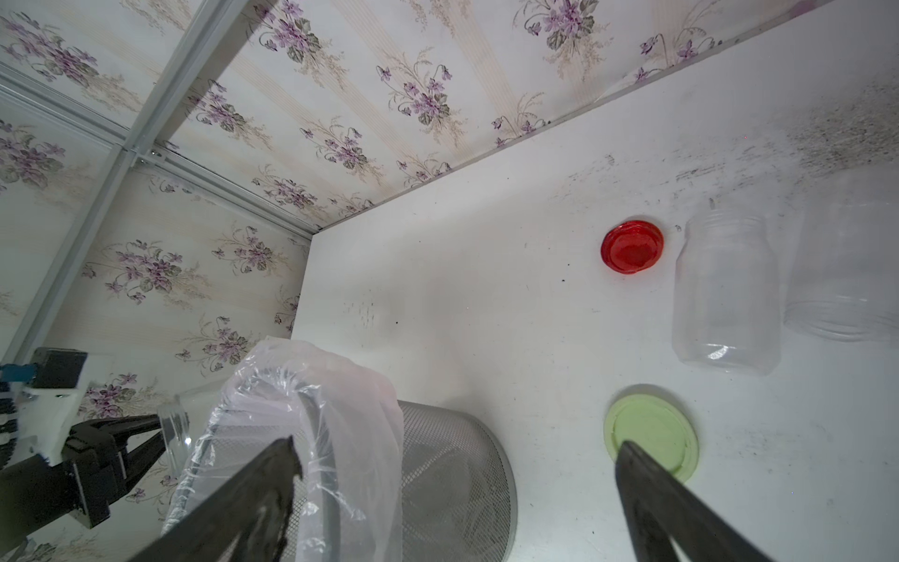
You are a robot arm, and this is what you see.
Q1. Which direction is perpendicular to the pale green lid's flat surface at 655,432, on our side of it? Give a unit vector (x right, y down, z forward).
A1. x=-0.61, y=-0.32, z=-0.72

